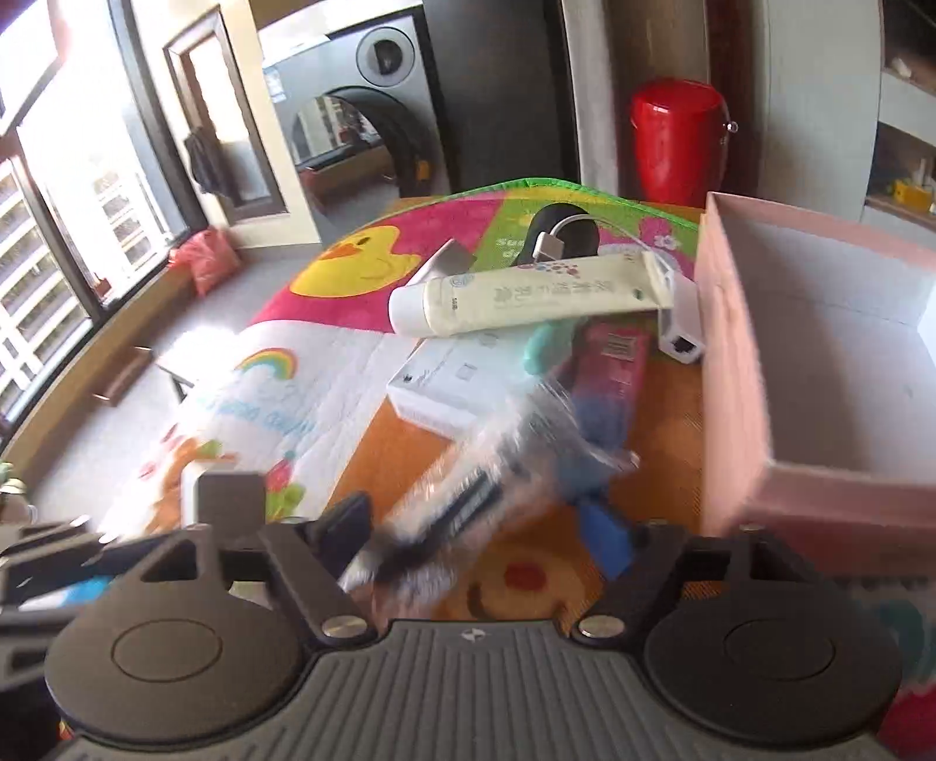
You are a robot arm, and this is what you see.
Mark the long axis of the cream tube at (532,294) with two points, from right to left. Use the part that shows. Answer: (674,275) and (389,320)
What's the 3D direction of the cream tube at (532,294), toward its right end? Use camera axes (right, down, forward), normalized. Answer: [0.96, -0.14, -0.23]
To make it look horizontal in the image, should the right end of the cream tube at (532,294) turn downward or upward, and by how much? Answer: turn it down by 9 degrees
